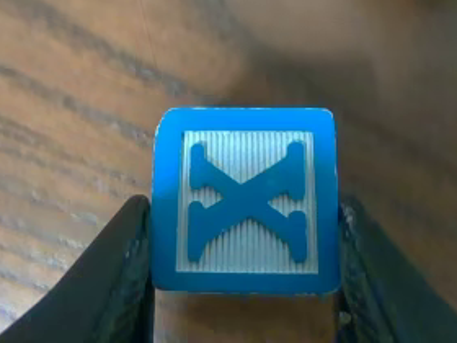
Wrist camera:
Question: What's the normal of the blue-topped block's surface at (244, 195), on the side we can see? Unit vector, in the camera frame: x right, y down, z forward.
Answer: x=-0.04, y=-0.06, z=-1.00

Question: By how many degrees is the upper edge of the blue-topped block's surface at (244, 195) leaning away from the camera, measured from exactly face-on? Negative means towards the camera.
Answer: 1

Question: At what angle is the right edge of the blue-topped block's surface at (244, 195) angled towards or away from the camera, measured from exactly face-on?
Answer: 1° towards the camera.

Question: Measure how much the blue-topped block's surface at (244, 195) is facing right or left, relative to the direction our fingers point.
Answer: 2° left.

